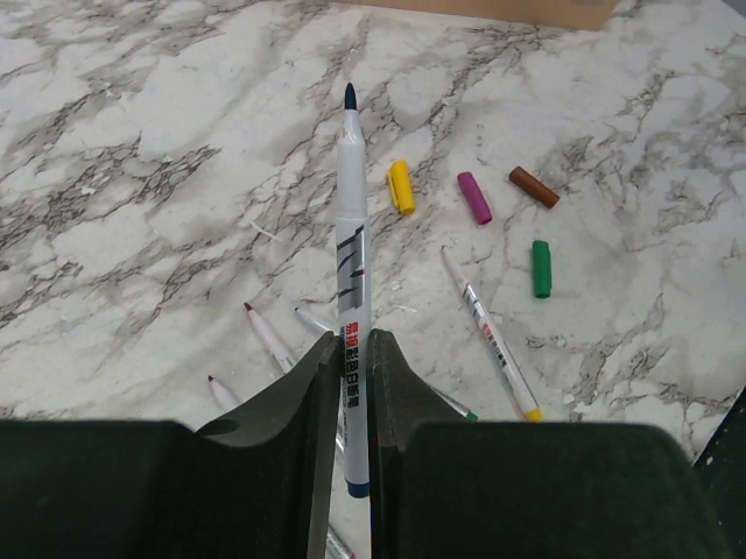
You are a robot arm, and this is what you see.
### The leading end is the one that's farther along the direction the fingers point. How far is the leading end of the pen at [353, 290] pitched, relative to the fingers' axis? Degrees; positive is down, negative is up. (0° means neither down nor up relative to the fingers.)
-49

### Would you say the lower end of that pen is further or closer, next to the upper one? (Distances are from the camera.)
Further

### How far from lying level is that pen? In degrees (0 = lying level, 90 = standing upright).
32 degrees

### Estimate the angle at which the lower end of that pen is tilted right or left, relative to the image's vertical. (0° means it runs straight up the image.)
1 degree right

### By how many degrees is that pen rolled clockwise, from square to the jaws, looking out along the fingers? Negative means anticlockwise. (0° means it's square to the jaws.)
0

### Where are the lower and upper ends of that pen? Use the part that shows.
[357, 498] and [351, 84]

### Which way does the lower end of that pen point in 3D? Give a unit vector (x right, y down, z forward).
x=0.01, y=0.99, z=0.14

